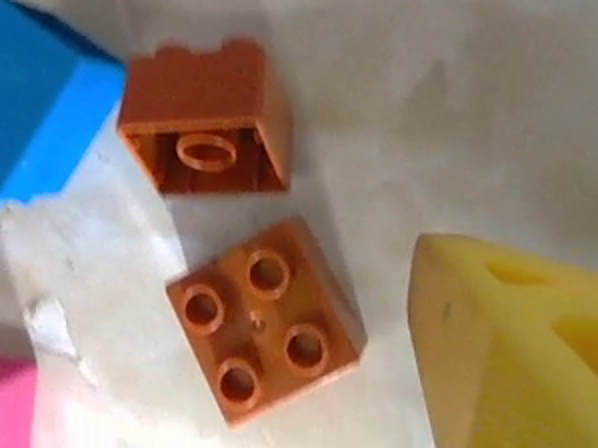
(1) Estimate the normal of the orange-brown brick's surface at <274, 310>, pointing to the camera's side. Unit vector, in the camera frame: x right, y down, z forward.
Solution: x=-0.16, y=0.02, z=-0.99
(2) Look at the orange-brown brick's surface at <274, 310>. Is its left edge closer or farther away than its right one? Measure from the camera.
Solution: Farther away.
